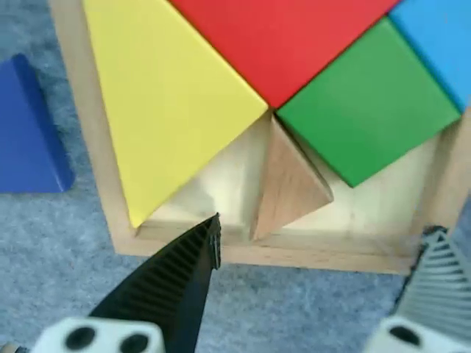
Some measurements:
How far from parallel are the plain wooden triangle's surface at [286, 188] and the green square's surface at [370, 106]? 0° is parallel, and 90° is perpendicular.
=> 1°
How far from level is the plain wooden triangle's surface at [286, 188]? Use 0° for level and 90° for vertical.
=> 2°
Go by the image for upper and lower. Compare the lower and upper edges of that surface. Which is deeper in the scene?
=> lower
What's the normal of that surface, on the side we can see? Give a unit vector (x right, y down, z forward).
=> (-0.14, 0.50, -0.86)
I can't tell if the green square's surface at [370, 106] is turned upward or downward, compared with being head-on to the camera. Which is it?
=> down
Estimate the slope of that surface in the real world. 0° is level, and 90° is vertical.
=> 1°
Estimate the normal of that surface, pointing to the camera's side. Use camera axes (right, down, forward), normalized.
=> (-0.13, 0.50, -0.86)
